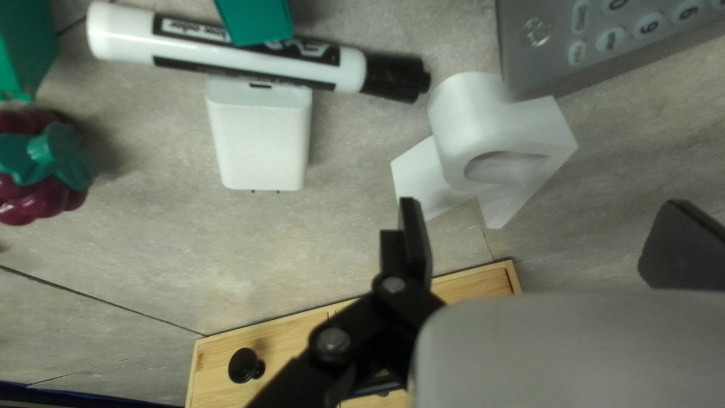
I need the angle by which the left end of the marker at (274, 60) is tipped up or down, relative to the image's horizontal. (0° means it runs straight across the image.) 9 deg up
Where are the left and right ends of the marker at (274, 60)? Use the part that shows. (87, 31) and (429, 84)
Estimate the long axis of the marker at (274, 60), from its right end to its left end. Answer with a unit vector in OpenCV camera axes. [-0.96, -0.07, -0.27]
